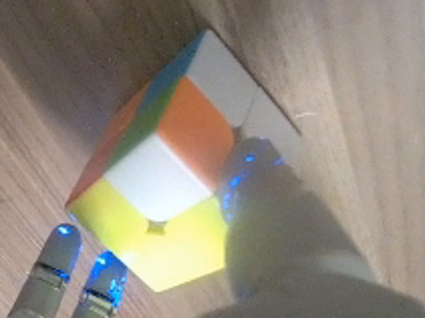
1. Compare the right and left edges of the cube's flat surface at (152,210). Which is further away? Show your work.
Normal (right, down, forward): x=-0.19, y=0.58, z=-0.79
Result: Left.
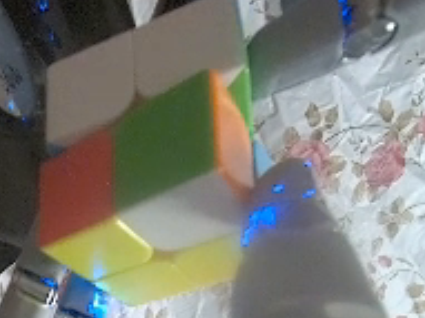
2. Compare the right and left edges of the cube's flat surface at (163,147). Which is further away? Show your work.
Normal (right, down, forward): x=-0.34, y=-0.51, z=-0.79
Result: Left.
